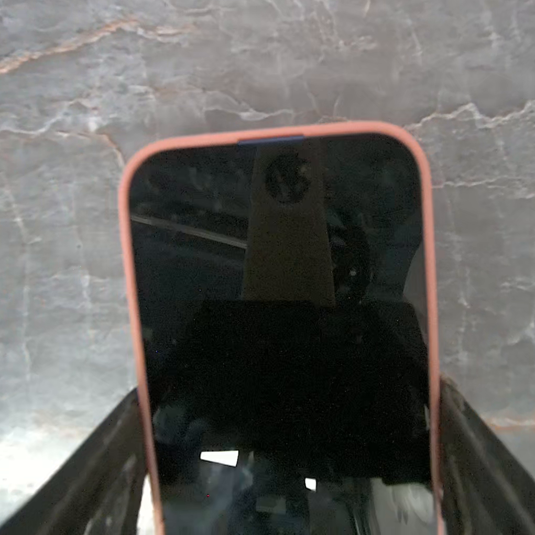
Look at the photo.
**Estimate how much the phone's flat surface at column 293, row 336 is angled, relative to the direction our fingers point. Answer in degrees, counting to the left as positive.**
0

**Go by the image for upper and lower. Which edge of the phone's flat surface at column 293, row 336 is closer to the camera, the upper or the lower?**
the upper edge

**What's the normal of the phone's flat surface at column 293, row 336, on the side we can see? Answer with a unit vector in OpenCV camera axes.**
x=-0.06, y=0.19, z=-0.98

